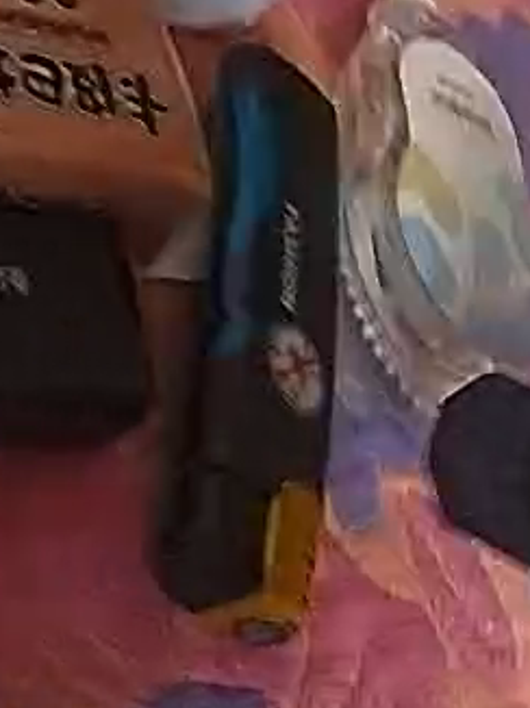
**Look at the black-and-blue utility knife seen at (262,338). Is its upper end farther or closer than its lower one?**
Farther

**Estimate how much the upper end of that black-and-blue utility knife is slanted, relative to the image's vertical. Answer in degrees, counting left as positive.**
-5

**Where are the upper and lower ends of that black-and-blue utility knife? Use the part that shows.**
(272,44) and (220,629)

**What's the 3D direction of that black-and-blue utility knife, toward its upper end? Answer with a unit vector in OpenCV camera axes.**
(0.07, -0.81, 0.58)

